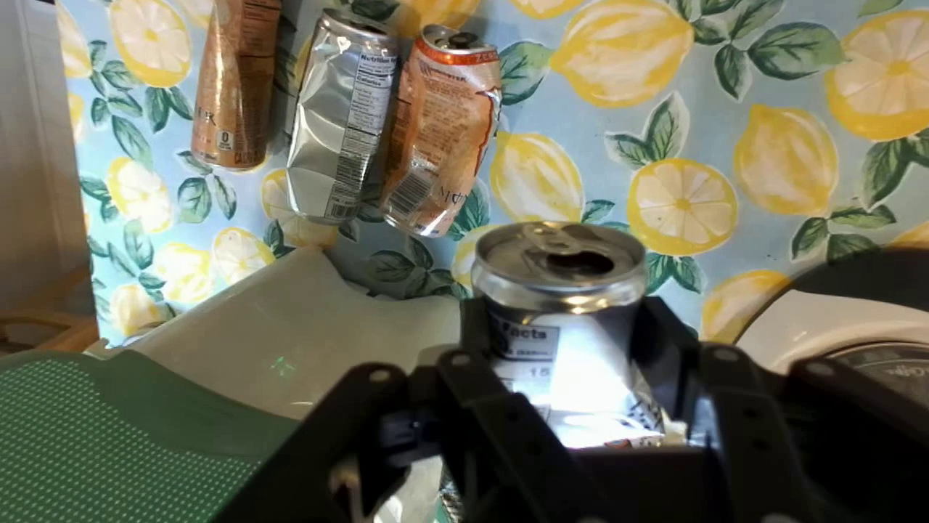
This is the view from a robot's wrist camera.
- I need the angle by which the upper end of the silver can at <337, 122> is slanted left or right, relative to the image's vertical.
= 12 deg right
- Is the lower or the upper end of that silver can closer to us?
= the upper end
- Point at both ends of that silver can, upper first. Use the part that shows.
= <359, 15> and <316, 221>
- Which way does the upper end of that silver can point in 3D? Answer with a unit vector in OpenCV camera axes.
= [0.32, -0.78, -0.53]
